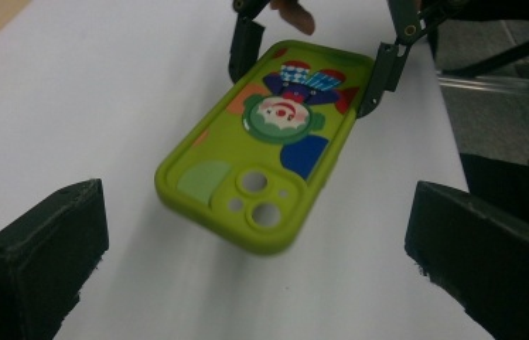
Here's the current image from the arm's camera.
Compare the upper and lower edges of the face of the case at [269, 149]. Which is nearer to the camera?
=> Lower.
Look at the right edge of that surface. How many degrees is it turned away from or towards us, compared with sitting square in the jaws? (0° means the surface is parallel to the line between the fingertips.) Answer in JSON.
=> {"direction": "towards", "degrees": 5}
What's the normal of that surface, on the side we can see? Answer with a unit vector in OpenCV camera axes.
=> x=0.01, y=-0.62, z=-0.79
